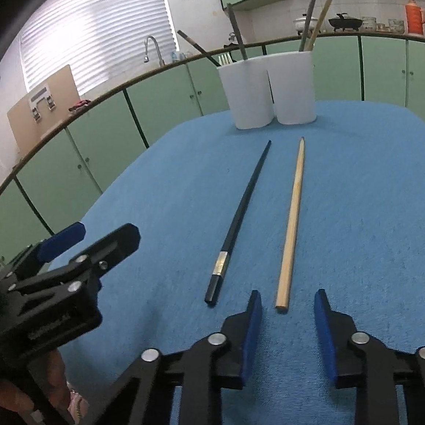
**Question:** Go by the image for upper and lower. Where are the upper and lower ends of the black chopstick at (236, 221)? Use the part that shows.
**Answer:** (270, 140) and (208, 305)

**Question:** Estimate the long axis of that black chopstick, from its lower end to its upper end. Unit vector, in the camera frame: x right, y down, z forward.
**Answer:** x=0.33, y=-0.65, z=0.68

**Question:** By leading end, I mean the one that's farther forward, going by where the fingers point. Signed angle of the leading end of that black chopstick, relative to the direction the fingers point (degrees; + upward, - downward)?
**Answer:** 33

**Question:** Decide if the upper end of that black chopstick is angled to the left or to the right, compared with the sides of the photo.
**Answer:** Right.

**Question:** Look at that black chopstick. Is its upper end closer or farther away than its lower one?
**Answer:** Farther away.

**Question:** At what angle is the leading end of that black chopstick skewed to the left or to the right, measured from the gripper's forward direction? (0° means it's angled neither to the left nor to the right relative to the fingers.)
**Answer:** Right by 7°.

